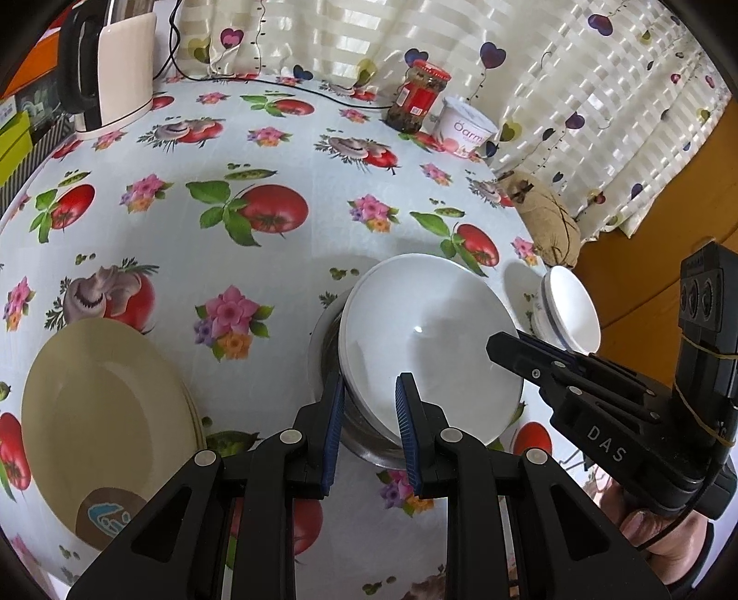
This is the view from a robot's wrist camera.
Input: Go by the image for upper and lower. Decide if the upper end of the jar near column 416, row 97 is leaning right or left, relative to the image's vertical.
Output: Right.
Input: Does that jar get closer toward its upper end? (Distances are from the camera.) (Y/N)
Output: Y
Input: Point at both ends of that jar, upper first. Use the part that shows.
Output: column 434, row 65 and column 398, row 130
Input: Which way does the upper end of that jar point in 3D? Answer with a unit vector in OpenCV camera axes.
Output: (0.35, -0.47, -0.81)
